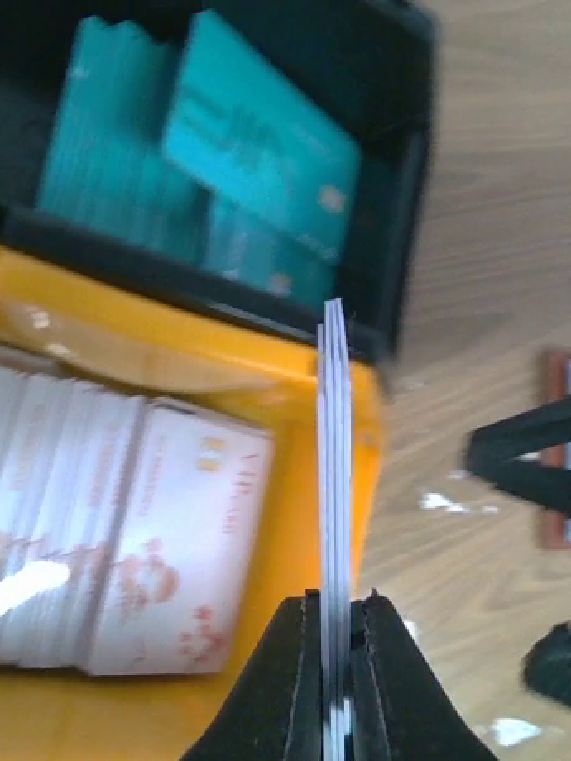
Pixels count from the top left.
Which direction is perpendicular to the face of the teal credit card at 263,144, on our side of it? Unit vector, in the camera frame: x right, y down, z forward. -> (0.69, -0.03, -0.73)
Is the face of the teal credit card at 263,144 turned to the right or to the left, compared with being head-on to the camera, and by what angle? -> to the right by 44°
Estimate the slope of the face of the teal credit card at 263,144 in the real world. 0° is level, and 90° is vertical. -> 17°
